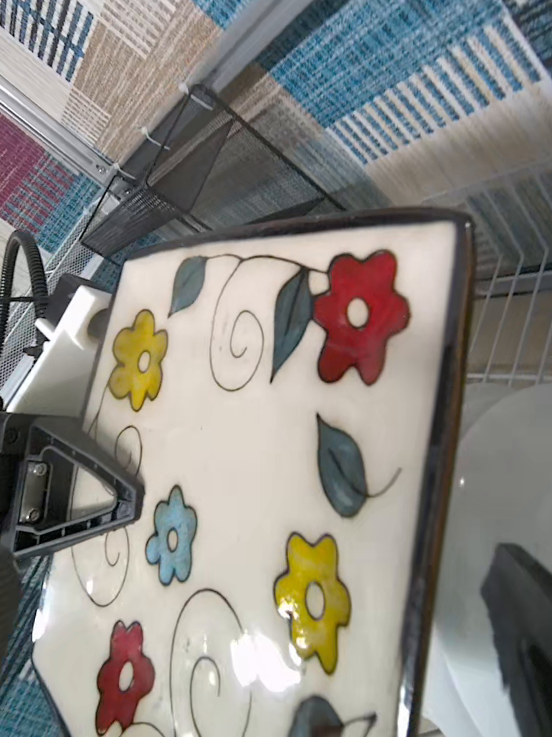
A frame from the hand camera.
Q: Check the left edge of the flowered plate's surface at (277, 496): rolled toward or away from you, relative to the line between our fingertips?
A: away
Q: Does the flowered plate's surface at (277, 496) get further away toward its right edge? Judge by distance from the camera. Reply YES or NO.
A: NO
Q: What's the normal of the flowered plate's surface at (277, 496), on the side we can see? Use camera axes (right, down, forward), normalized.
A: x=-0.68, y=-0.14, z=-0.71
